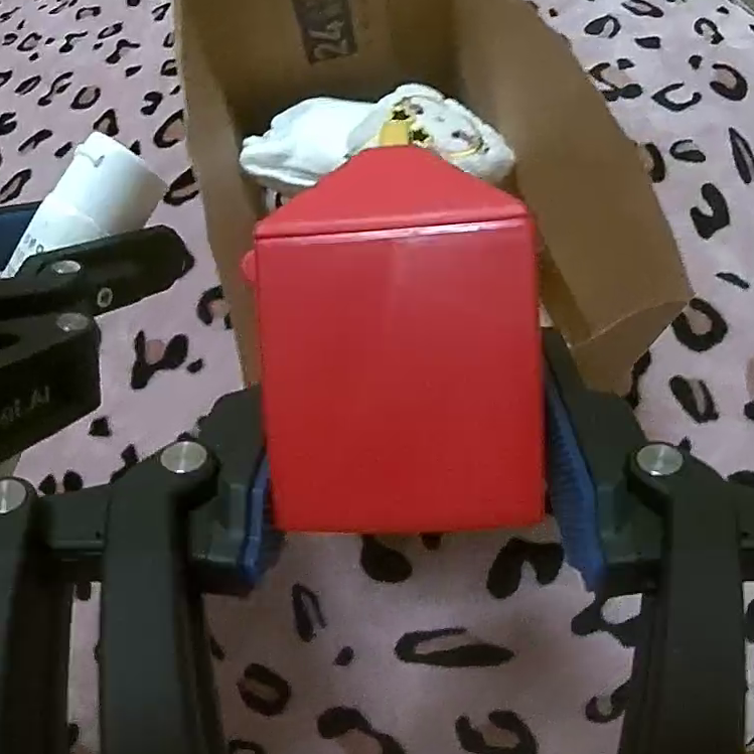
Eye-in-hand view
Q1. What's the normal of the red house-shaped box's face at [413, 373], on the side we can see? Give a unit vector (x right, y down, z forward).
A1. x=-0.12, y=0.10, z=-0.99

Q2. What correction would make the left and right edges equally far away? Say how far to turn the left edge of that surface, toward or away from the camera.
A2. Turn it 3 deg toward the camera

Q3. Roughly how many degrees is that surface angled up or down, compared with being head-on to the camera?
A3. 6 deg down

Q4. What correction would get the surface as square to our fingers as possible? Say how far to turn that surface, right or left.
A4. Turn it 4 deg right

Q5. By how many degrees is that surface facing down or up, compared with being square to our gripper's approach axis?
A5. 28 deg up

